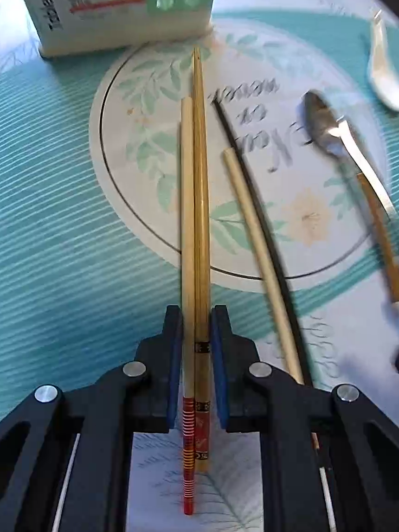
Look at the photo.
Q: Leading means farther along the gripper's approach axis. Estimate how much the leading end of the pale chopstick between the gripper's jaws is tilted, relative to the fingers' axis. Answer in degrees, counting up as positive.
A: 63
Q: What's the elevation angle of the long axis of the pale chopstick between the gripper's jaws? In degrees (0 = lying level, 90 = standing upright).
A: 2 degrees
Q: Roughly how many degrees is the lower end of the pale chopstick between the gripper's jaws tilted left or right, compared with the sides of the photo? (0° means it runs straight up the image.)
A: Right by 1 degree
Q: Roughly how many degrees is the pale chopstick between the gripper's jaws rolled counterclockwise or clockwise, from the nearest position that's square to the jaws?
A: Counterclockwise by 1 degree
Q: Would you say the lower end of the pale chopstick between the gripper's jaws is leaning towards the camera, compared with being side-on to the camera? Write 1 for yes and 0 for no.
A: 1
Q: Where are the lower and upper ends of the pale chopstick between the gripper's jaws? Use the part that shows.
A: (x=202, y=471) and (x=197, y=47)
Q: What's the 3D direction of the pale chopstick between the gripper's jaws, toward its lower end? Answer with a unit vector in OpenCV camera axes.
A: [0.01, 0.99, -0.12]
